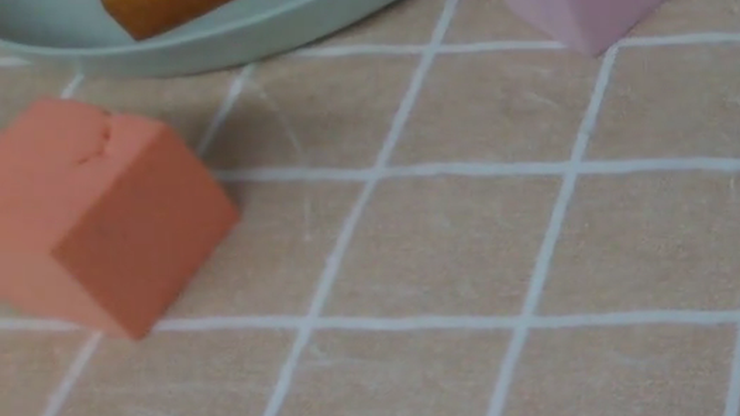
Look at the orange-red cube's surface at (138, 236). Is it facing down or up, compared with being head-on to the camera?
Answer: Down
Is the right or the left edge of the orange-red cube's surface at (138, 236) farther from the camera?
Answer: Right
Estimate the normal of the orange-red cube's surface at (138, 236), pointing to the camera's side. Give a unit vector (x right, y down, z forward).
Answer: [0.75, 0.23, -0.62]
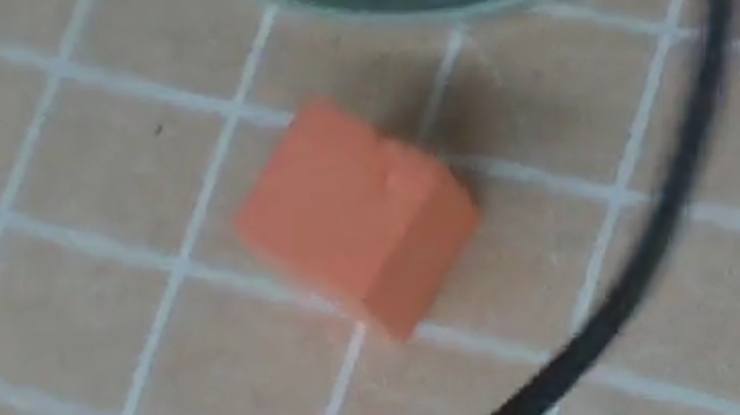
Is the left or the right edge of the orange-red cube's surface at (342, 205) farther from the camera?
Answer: Left
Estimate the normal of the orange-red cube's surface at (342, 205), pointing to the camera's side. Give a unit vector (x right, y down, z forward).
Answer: [-0.29, -0.28, -0.91]
